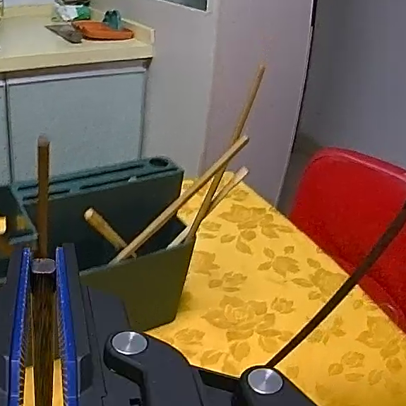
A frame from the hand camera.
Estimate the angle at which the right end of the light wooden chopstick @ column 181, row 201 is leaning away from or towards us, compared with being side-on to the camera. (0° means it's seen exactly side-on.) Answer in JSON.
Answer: {"direction": "towards", "degrees": 14}
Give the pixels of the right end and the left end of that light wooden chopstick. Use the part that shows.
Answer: column 246, row 137 and column 113, row 263
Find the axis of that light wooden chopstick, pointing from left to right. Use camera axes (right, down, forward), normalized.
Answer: x=0.72, y=-0.66, z=-0.20
